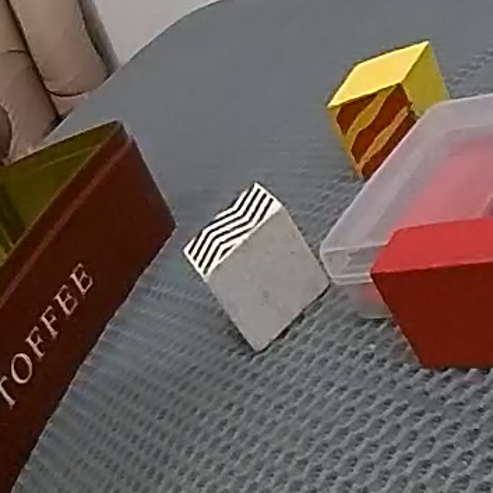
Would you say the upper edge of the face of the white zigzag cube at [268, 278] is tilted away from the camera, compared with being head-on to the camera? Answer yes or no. No
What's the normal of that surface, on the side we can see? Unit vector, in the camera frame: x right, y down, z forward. x=0.25, y=0.26, z=-0.93
